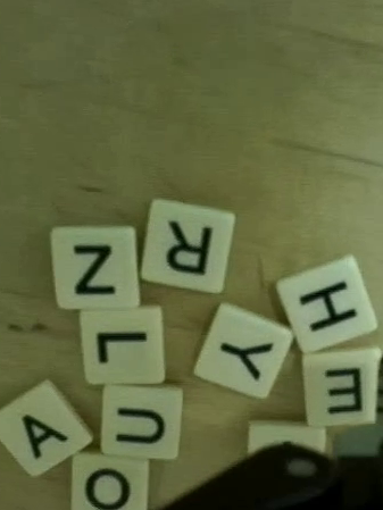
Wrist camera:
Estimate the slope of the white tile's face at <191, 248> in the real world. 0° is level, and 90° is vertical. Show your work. Normal (right, down, forward): [-0.07, 0.24, -0.97]
Up: [-0.07, 0.25, -0.97]
Result: 0 degrees.
